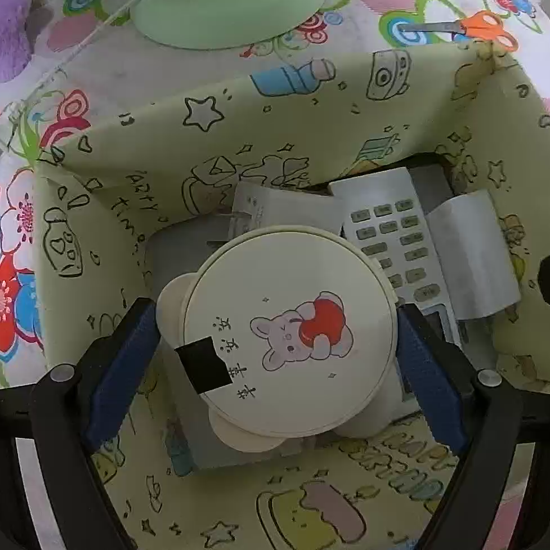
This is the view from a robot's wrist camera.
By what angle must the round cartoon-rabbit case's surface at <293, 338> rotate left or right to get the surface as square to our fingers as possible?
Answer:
Turn it 2 degrees right
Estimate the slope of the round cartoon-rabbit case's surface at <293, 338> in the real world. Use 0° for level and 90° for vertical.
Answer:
2 degrees
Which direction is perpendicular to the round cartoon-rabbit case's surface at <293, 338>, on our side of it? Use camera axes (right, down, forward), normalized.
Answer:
[-0.01, -0.08, -1.00]
